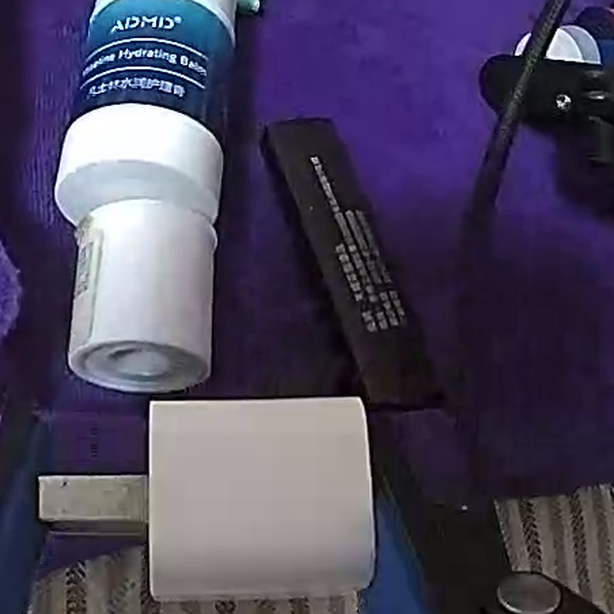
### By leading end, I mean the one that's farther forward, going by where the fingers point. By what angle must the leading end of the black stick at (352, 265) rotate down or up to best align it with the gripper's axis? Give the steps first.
Ends: upper (293, 115); lower (408, 415)
Axis, lower to upper (right, down, forward): (-0.31, -0.89, 0.32)
Fingers: (-0.14, -0.36, 0.92)
Result: turn it down by 47 degrees

